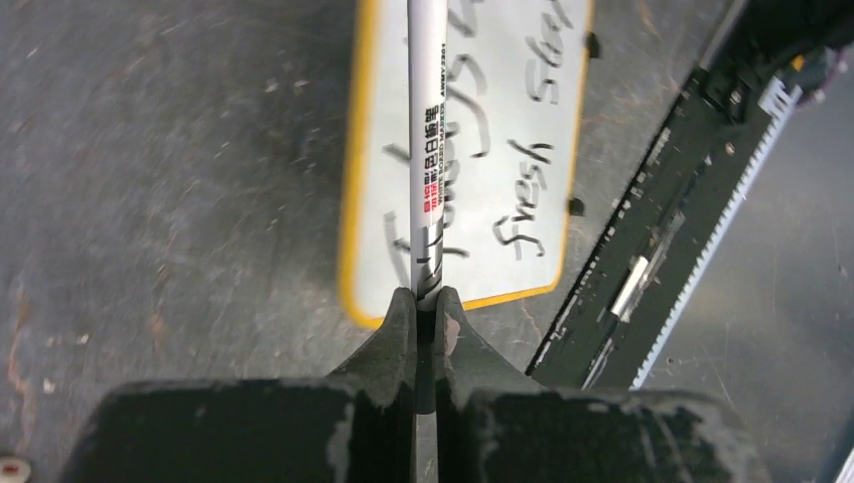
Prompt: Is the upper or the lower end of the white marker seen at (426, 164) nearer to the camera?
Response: Upper

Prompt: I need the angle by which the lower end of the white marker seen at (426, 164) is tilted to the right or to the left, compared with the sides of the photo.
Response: 0 deg

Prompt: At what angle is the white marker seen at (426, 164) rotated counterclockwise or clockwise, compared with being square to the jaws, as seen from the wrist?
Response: CW by 1 deg

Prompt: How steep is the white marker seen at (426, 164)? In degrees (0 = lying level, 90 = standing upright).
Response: 16 deg

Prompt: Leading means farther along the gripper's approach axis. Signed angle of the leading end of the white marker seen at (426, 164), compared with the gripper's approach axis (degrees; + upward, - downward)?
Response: 60

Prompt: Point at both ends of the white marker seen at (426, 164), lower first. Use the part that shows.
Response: (425, 310) and (428, 0)

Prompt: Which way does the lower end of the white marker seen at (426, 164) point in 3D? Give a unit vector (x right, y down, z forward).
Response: [-0.01, 0.94, 0.35]

